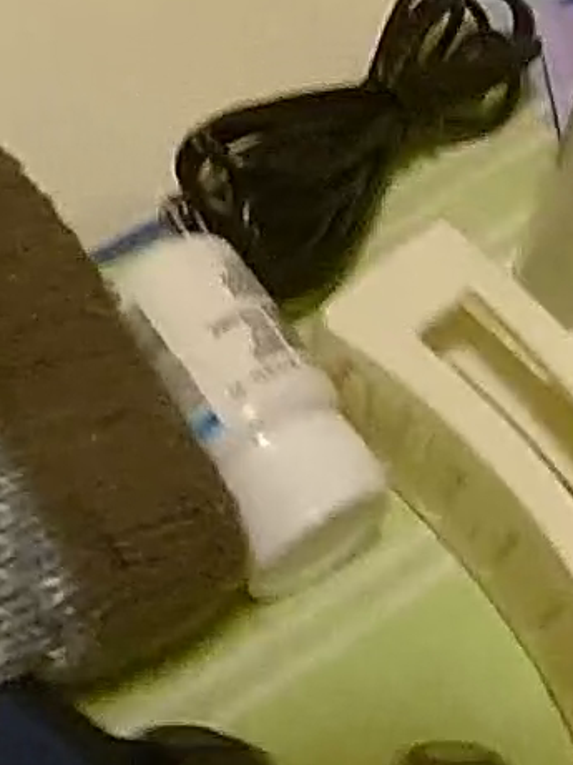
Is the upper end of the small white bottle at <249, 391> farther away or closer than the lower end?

Farther away.

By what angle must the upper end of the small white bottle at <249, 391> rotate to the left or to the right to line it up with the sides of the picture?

Turn it right by 33°.

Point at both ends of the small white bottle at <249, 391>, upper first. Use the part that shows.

<143, 234> and <347, 552>

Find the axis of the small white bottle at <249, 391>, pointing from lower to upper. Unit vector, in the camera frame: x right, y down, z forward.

[-0.55, -0.79, 0.28]

